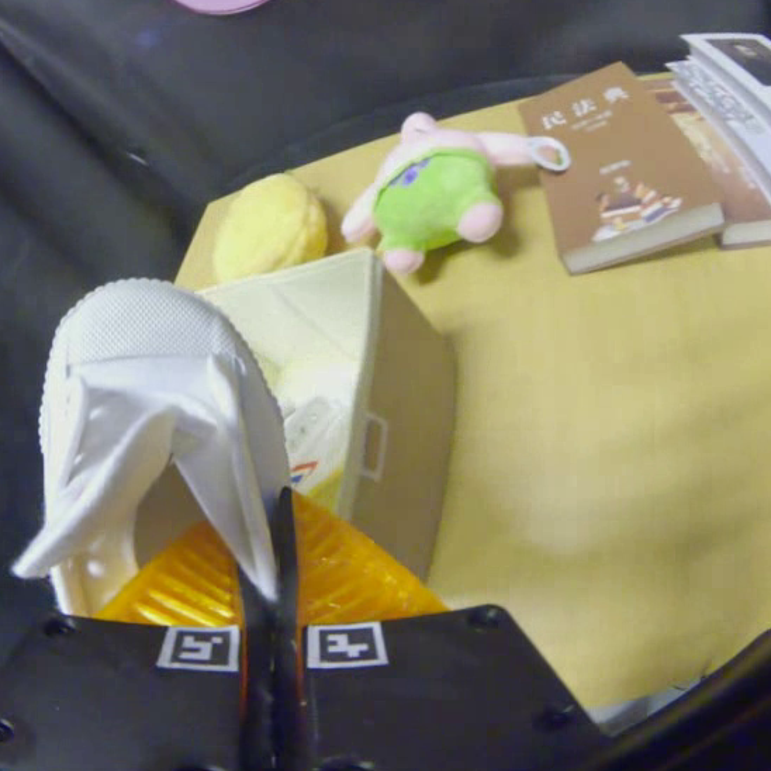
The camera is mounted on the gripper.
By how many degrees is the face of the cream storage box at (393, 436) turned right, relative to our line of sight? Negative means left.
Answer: 67
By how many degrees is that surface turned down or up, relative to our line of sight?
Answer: 1° up
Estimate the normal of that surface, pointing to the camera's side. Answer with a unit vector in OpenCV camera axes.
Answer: [0.91, -0.07, -0.40]
